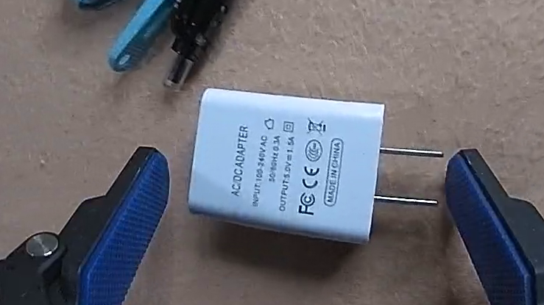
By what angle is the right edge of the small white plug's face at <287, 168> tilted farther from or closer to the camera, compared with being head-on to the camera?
11° closer to the camera.

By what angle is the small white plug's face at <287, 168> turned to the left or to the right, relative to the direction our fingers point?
11° to the left.

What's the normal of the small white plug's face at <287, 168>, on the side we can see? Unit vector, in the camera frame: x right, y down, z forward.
(-0.23, -0.02, -0.97)

